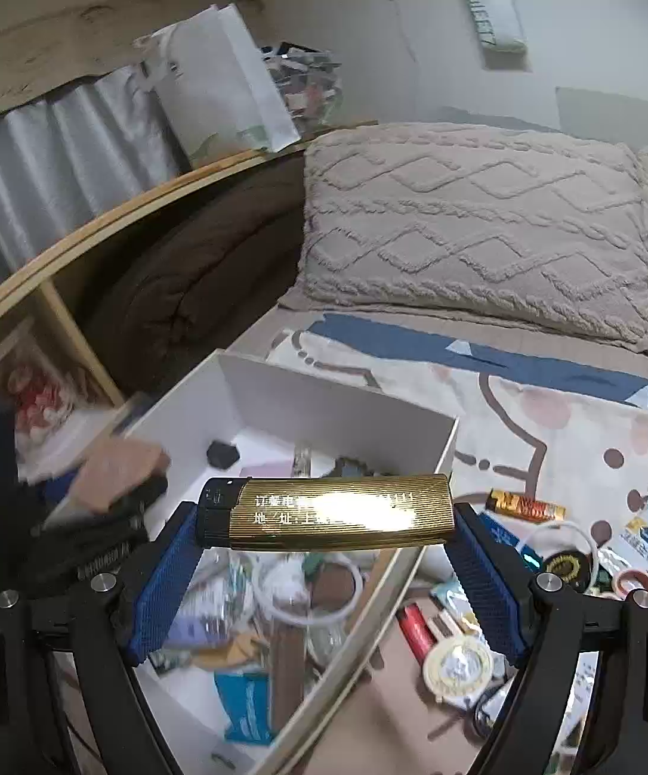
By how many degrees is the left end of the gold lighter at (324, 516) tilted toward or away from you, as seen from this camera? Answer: away from me by 1 deg
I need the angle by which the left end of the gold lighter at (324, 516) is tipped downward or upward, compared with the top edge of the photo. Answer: downward by 1 deg
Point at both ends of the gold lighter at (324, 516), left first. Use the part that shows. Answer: (196, 514) and (453, 509)
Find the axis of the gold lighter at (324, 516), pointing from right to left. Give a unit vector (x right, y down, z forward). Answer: x=-1.00, y=0.02, z=0.01
